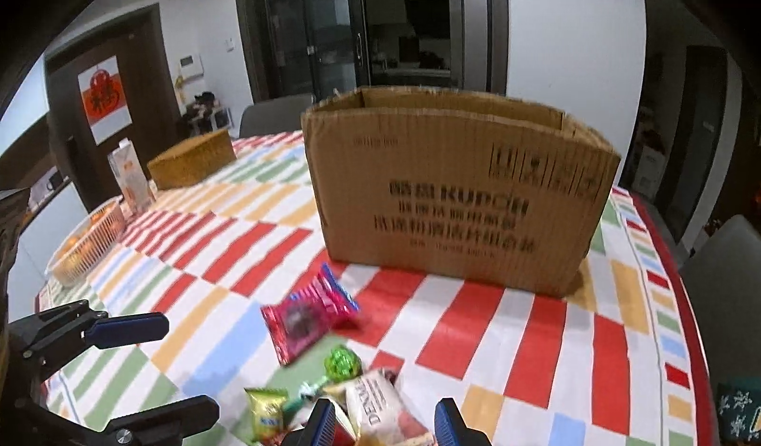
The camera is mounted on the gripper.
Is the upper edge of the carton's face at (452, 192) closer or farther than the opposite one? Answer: closer
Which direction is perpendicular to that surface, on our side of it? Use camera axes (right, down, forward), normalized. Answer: (-0.27, 0.56, -0.78)
